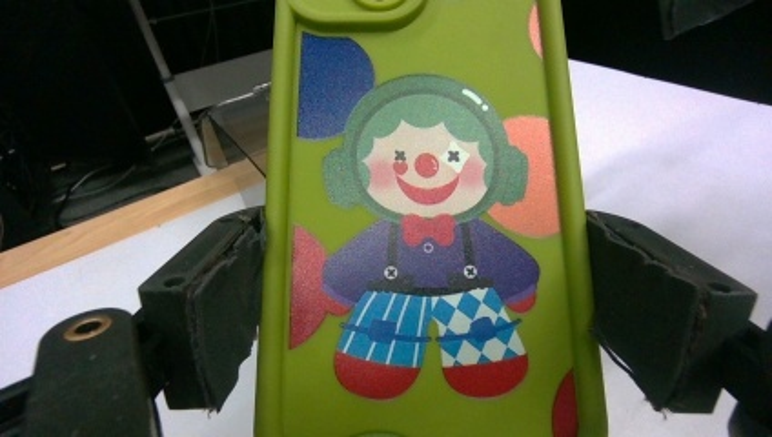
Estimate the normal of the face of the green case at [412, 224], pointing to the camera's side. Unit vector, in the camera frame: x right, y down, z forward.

[-0.01, -0.18, -0.98]

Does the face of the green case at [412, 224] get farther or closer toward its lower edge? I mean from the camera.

closer

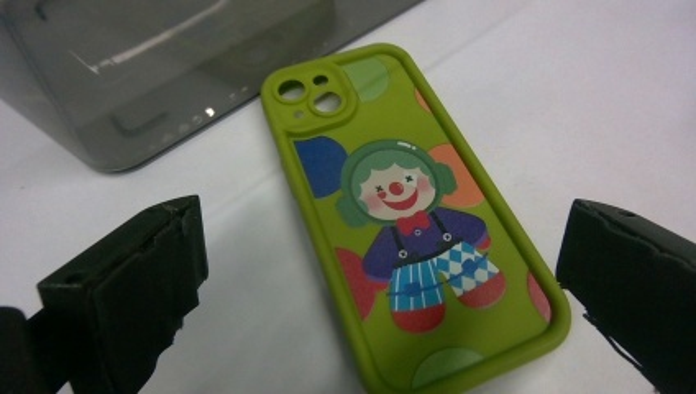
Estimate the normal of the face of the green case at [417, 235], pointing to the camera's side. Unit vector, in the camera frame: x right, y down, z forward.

[0.00, -0.45, -0.89]

